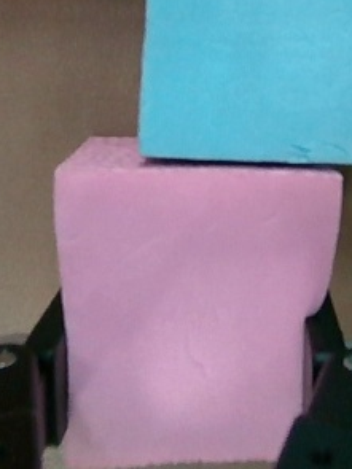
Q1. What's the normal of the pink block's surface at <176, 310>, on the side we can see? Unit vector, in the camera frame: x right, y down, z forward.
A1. x=0.02, y=0.33, z=-0.94

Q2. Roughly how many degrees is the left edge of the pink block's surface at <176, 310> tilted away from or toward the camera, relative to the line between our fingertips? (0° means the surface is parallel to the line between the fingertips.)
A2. 7° toward

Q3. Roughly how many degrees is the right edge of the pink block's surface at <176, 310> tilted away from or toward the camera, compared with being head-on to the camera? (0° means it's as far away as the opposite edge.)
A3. 2° away

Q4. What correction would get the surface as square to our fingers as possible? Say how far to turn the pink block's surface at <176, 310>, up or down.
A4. turn it 2° up

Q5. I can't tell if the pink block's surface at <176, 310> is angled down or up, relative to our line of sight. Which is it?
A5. down

